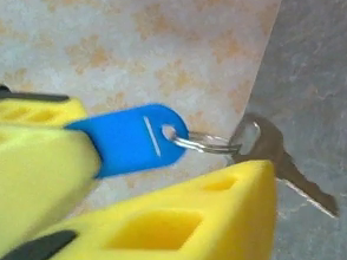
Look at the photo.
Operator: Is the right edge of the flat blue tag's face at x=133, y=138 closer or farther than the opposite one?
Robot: Closer.
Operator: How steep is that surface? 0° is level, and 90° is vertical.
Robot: 55°.
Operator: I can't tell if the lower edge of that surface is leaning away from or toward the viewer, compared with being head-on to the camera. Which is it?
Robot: Away.
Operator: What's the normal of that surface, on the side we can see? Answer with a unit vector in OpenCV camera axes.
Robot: (-0.46, 0.41, -0.79)
